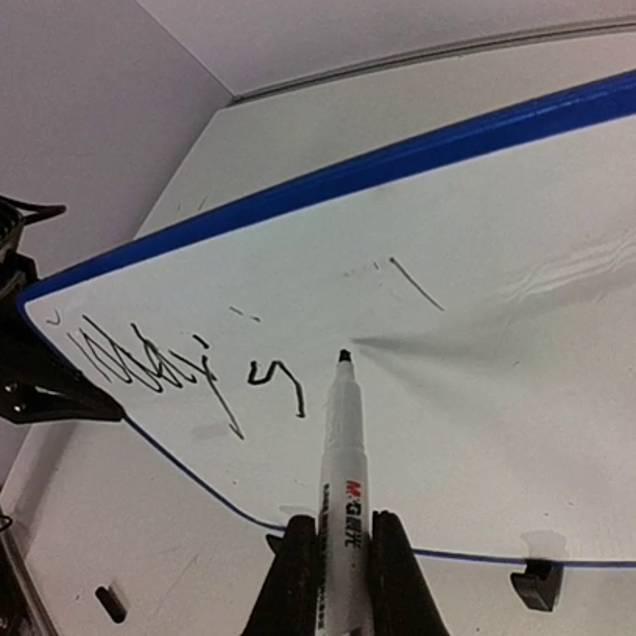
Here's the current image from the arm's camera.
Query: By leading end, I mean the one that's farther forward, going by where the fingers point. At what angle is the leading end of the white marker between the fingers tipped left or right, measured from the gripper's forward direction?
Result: 0 degrees.
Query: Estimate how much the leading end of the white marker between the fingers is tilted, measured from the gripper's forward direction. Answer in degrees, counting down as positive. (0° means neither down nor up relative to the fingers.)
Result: 3
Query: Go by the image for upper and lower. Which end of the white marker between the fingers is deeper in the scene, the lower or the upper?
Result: Upper.
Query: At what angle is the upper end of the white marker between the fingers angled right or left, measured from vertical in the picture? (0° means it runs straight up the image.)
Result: 0 degrees.
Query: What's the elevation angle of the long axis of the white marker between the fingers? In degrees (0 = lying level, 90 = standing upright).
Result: 21 degrees.
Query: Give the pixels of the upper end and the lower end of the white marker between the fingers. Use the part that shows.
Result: (344,351) and (345,635)
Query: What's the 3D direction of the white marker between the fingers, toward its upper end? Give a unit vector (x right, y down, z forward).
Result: [0.04, -0.49, 0.87]
